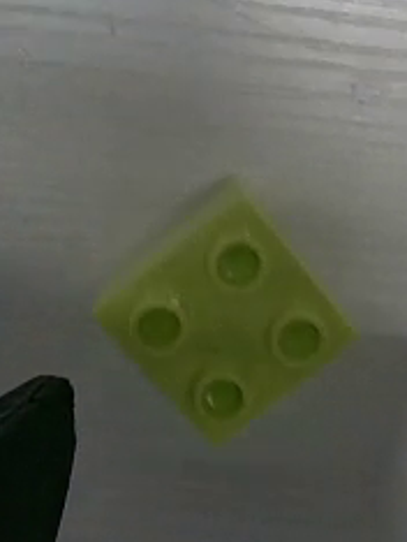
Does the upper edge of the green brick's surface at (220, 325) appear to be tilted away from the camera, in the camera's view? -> no
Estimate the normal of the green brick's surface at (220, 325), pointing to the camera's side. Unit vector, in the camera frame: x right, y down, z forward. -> [-0.05, 0.21, -0.98]
